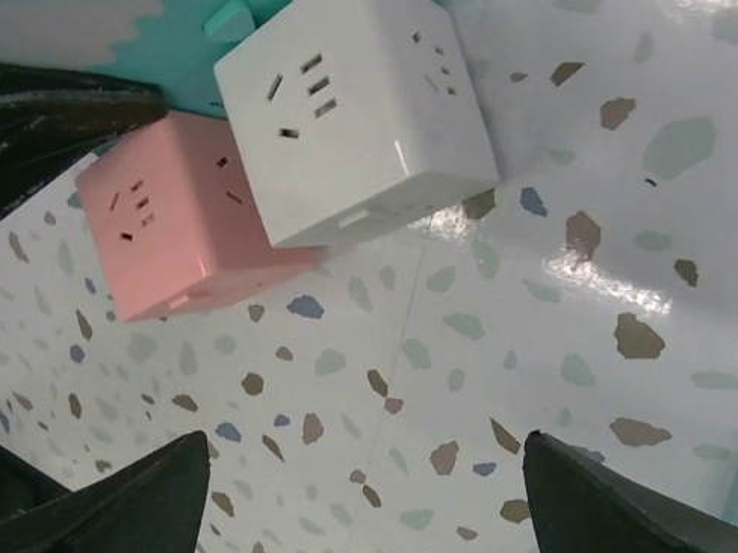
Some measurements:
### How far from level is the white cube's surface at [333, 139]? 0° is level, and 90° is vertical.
11°.

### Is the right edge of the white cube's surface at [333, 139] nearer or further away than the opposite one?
Nearer.

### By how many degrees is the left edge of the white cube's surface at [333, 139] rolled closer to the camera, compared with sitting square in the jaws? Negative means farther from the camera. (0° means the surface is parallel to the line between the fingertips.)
-30

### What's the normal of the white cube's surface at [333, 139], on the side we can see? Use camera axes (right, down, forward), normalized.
x=-0.50, y=0.09, z=-0.86

